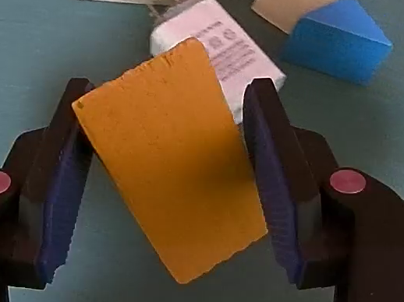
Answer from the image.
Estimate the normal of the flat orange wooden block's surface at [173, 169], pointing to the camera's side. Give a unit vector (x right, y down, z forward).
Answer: (0.35, 0.44, -0.83)
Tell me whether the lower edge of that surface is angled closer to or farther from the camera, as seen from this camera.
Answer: farther
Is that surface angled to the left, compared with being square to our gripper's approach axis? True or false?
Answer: false
